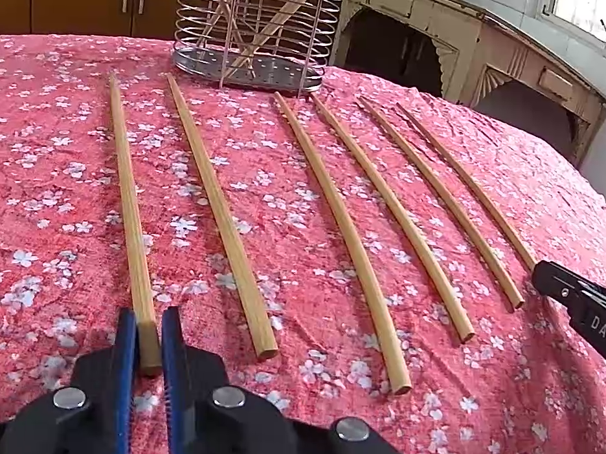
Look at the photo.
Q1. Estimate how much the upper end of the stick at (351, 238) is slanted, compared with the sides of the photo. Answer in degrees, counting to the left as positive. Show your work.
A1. Ends: upper (277, 91); lower (405, 392)
Result: 23

